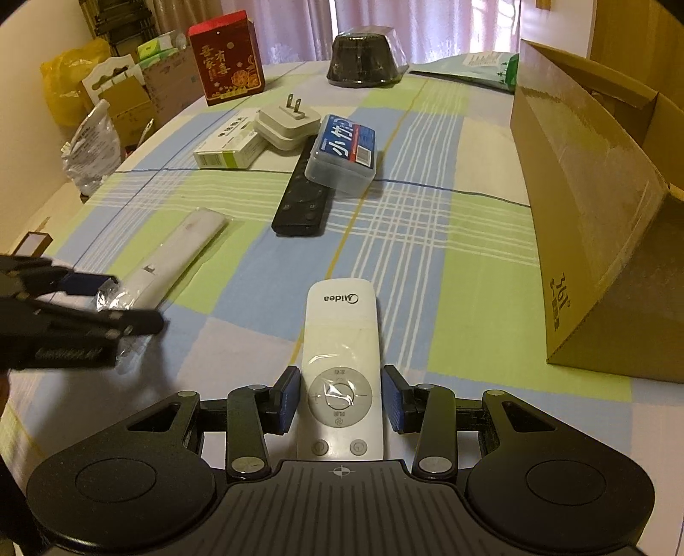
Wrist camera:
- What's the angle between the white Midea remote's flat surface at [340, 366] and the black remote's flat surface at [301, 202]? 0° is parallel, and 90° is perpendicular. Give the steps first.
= Normal (right, down, forward): (-0.05, -0.65, -0.76)
Other normal: (-0.12, -0.58, -0.81)
Result: 6 deg.
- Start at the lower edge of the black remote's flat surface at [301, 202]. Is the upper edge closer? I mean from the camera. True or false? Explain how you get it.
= Normal (right, down, forward): (-0.12, -0.58, -0.81)
Result: False.
